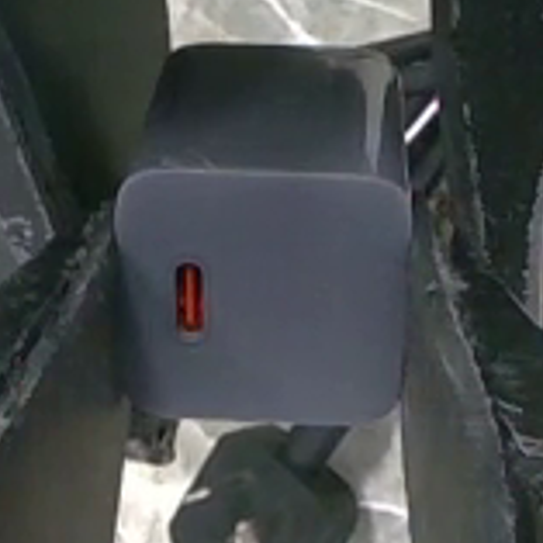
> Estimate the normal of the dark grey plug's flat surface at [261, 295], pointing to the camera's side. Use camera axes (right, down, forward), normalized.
(-0.05, 0.49, -0.87)
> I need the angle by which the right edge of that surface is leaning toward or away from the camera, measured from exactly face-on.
3° toward
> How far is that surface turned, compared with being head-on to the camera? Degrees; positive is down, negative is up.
30
